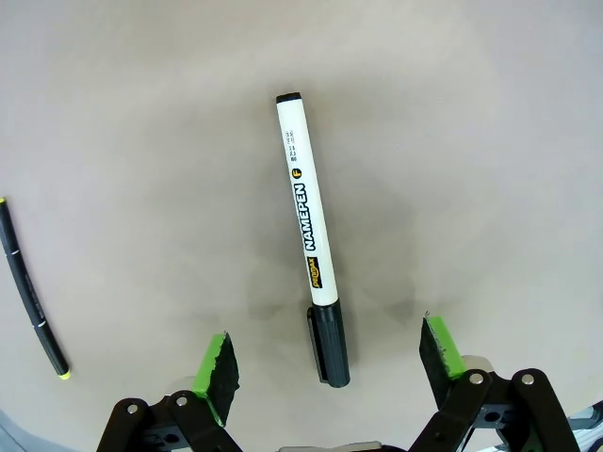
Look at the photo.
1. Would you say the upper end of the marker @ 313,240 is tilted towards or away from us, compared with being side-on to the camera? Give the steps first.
Ends: upper 289,93; lower 335,387
Axis, lower to upper (right, down, forward): [-0.16, -0.95, -0.27]
Result: towards us
